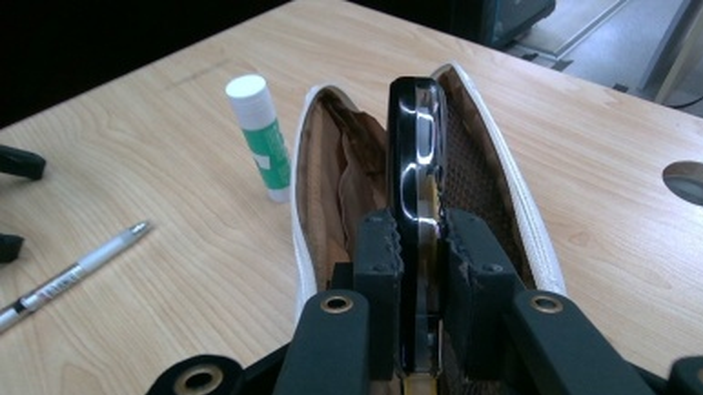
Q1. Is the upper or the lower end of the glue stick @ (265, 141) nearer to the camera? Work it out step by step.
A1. Ends: lower (287, 201); upper (243, 76)
Axis, upper to lower (right, down, forward): [0.12, 0.70, 0.71]
Result: The upper end.

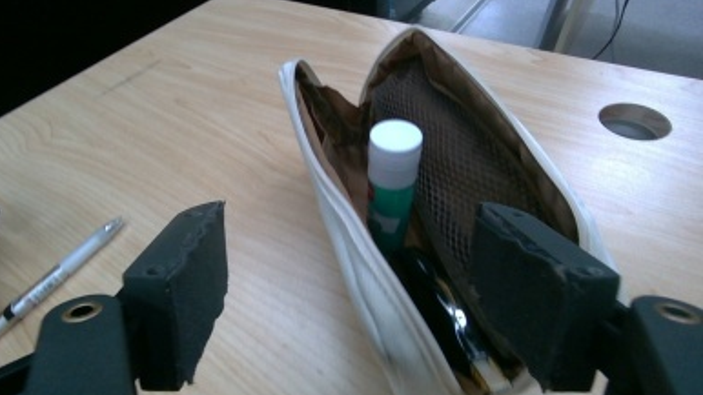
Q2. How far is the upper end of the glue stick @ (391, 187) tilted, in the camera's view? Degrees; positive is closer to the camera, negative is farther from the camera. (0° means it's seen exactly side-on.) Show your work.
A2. Ends: upper (398, 120); lower (384, 253)
Axis, lower to upper (right, down, forward): [0.01, -0.76, -0.65]
Result: 40

